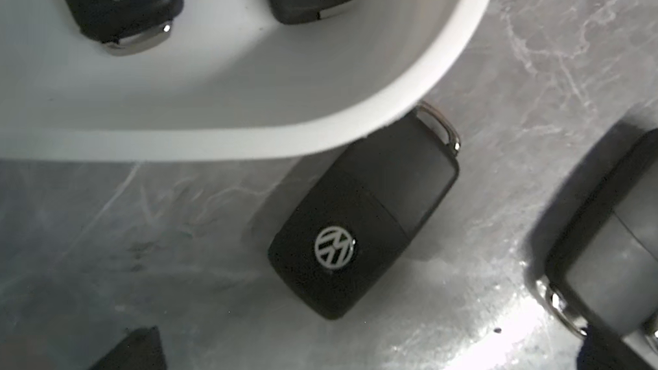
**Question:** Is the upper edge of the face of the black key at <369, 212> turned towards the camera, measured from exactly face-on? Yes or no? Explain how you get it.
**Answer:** Normal (right, down, forward): [-0.05, 0.10, -0.99]
Result: Yes

